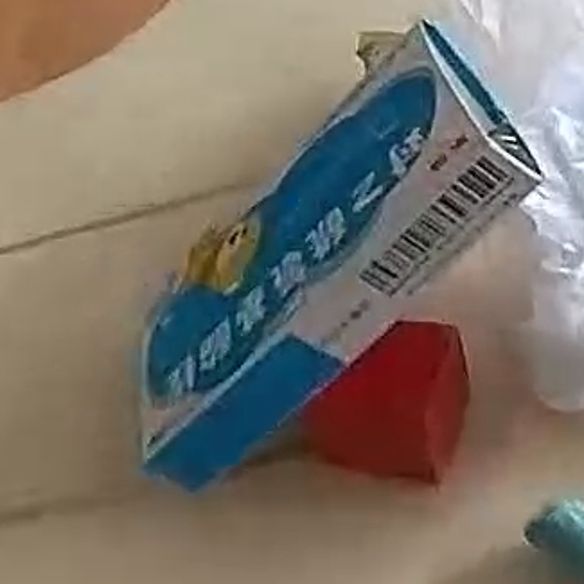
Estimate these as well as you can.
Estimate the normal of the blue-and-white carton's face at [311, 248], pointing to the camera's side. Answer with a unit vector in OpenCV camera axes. (-0.74, -0.44, -0.50)
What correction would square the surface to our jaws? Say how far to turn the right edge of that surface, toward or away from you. Turn it 48 degrees away from me.
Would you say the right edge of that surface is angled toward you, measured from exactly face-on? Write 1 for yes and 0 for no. 1
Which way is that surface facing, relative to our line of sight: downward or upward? Upward.
